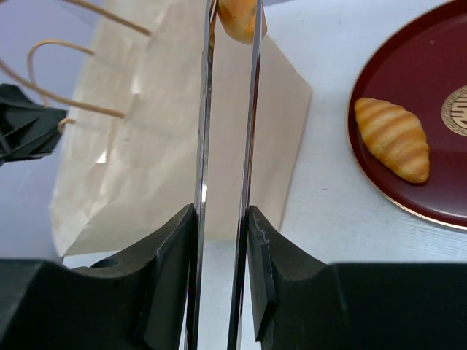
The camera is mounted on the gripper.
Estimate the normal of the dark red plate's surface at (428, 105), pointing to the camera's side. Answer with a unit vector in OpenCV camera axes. (-0.54, -0.26, -0.80)
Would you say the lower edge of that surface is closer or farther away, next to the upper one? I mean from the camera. closer
